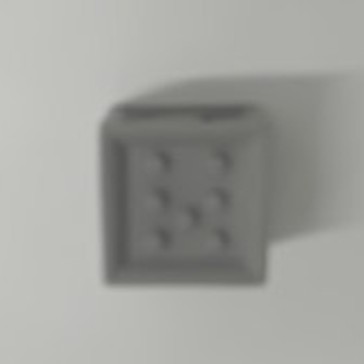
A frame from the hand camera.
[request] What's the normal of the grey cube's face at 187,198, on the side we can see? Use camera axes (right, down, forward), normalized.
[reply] [0.02, 0.22, -0.97]
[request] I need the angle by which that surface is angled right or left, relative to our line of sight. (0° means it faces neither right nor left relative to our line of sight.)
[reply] 1° right
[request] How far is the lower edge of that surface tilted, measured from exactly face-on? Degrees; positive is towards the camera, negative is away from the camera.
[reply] -14
